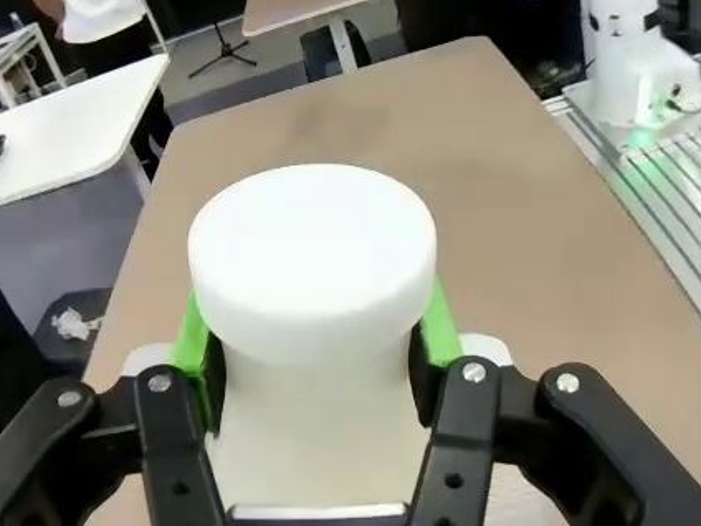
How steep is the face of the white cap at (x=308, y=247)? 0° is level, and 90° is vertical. 13 degrees.
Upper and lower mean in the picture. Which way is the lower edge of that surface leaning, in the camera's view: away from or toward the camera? Toward.
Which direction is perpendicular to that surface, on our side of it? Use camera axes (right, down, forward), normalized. (-0.03, -0.73, -0.68)
